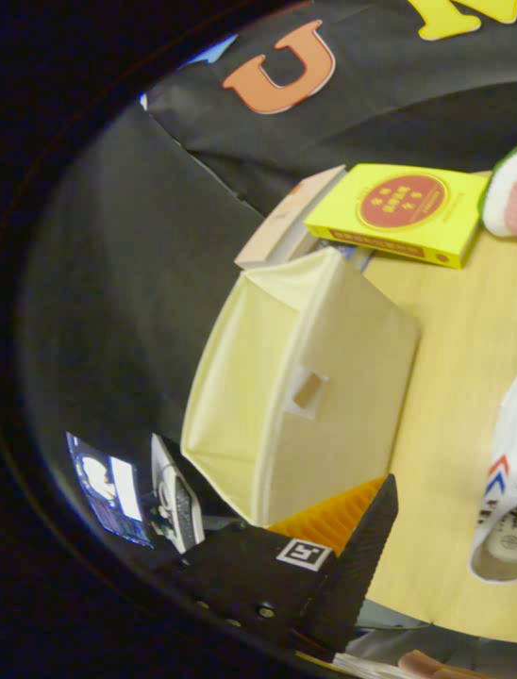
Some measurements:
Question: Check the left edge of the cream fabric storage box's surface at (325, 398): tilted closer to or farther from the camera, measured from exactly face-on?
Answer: Closer to the camera.

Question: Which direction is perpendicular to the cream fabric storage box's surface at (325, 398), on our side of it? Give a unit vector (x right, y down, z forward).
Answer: x=0.45, y=0.04, z=-0.89

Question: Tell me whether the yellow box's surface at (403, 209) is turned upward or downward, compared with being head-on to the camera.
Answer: Upward.

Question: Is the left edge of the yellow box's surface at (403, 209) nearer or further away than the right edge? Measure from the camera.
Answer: Further away.

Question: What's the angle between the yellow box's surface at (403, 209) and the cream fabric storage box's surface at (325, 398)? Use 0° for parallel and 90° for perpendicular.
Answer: 69°.

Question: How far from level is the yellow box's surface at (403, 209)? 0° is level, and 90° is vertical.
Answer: 22°.

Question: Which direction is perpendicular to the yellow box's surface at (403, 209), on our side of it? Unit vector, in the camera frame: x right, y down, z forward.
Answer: x=-0.64, y=-0.24, z=-0.73

